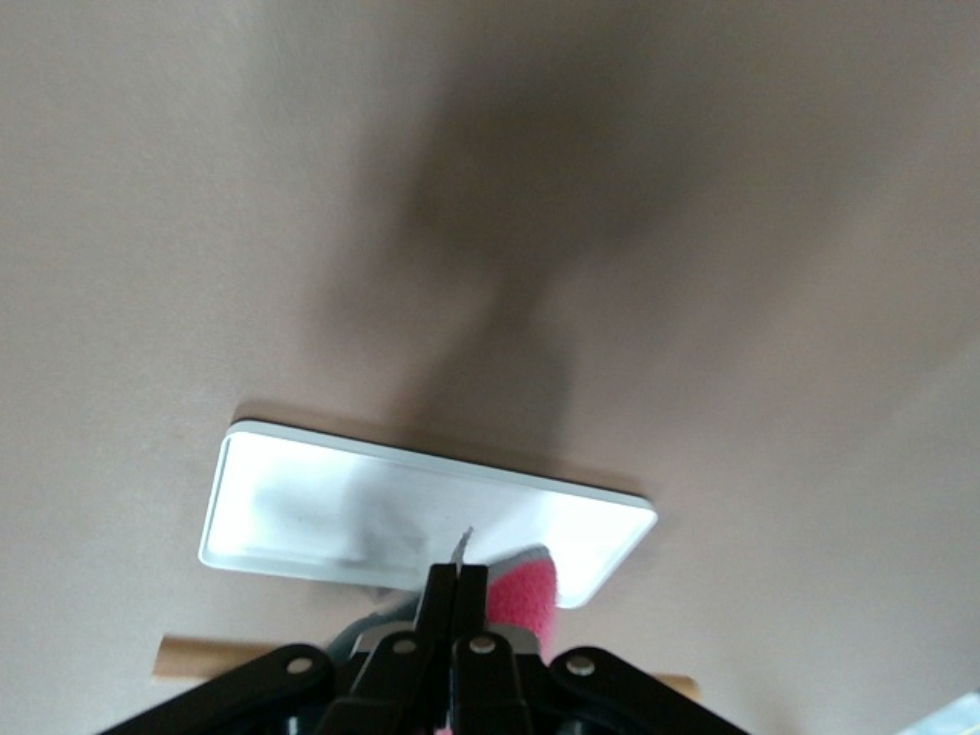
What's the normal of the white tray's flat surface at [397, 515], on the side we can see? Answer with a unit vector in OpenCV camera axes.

[0.11, 0.62, -0.78]

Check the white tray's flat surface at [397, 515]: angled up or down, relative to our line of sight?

down

